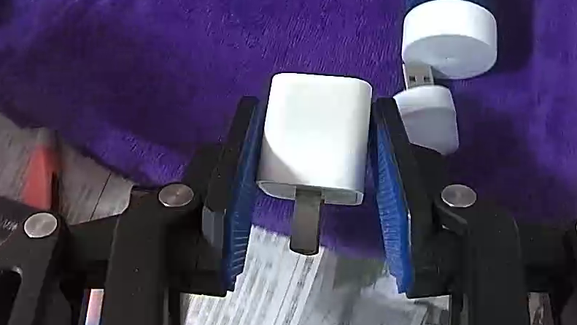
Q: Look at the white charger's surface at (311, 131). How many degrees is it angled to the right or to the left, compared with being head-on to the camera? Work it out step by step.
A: Normal (right, down, forward): (-0.18, -0.14, -0.97)
Result: left by 8°
